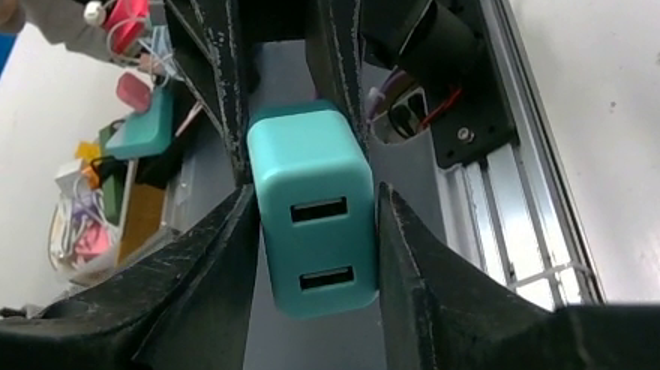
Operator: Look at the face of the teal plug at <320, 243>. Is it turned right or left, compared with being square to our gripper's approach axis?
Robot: right
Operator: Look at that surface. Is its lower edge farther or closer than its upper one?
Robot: farther
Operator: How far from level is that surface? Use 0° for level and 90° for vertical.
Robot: 71 degrees
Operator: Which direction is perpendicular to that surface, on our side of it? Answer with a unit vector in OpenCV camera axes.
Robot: [0.11, 0.38, -0.92]
